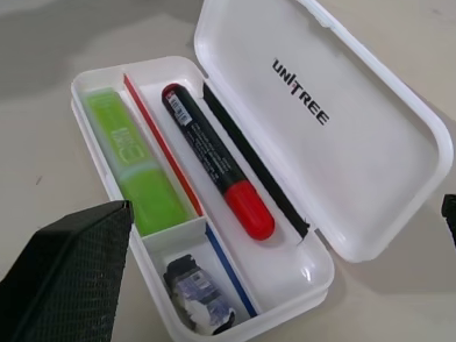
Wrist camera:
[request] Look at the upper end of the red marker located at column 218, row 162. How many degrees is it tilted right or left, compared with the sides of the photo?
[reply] Left by 34 degrees
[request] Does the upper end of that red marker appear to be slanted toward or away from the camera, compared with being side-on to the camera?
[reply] Away from the camera
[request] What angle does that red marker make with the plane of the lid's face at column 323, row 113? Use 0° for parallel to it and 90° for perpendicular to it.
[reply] 2 degrees
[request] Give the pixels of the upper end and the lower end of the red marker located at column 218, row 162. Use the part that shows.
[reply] column 167, row 86 and column 269, row 236
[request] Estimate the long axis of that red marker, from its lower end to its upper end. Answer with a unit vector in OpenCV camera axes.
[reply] x=-0.47, y=-0.69, z=0.55
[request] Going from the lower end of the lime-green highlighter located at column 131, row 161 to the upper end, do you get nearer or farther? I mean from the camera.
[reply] Farther
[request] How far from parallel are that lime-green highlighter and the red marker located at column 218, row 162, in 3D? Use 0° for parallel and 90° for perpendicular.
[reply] 3 degrees
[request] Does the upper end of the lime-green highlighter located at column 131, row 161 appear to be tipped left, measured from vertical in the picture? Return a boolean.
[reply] True
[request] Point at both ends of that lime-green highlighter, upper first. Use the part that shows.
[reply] column 94, row 90 and column 167, row 229
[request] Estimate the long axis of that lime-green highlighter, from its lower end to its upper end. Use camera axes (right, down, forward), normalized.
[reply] x=-0.46, y=-0.67, z=0.58
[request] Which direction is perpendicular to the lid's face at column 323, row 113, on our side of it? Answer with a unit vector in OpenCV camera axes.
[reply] x=-0.85, y=0.15, z=-0.50
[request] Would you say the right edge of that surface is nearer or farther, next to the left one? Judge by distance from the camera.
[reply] Nearer
